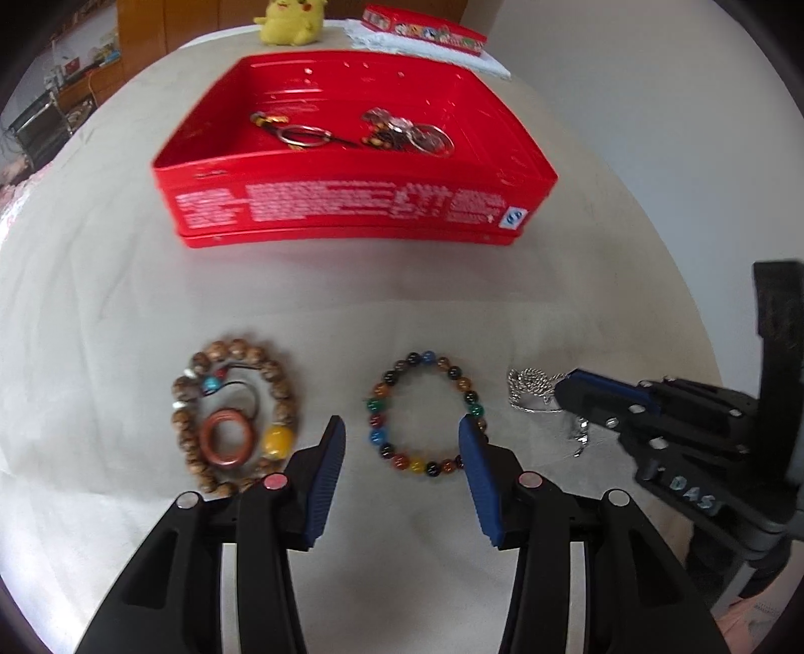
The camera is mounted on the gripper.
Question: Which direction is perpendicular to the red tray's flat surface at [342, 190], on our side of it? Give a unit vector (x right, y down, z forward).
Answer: x=0.14, y=0.89, z=-0.43

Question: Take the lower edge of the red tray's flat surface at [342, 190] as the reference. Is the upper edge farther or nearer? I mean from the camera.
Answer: nearer

